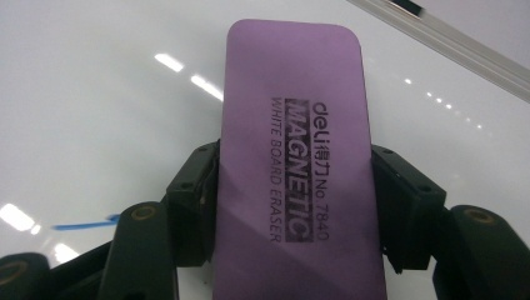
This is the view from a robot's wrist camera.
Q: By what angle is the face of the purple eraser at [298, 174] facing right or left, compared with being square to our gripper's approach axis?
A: 4° right.
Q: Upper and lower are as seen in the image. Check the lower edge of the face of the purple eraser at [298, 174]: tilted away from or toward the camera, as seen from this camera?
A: Toward the camera.
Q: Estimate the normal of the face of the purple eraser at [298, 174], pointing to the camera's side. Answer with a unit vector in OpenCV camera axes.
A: [0.07, -0.23, -0.97]
